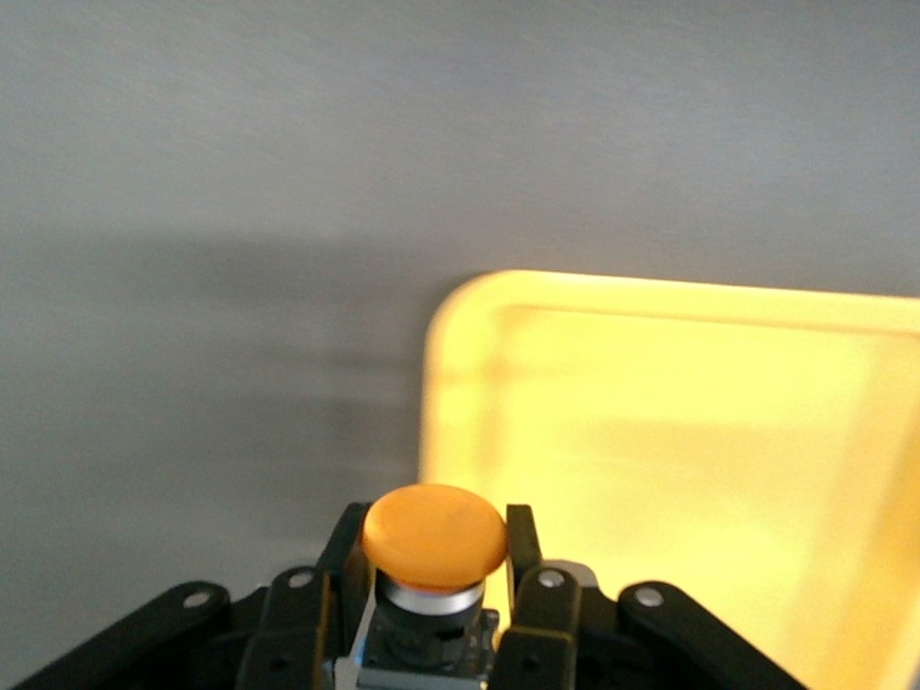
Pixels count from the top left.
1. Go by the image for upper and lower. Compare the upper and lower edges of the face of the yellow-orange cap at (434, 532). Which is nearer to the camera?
lower
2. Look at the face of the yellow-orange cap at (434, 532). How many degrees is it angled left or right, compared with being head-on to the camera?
right by 2 degrees
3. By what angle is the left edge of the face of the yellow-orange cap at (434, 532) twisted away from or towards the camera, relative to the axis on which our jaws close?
towards by 4 degrees
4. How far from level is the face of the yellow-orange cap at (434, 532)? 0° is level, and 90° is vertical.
83 degrees
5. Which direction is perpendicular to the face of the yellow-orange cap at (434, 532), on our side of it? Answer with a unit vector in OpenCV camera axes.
[0.06, -0.90, -0.43]
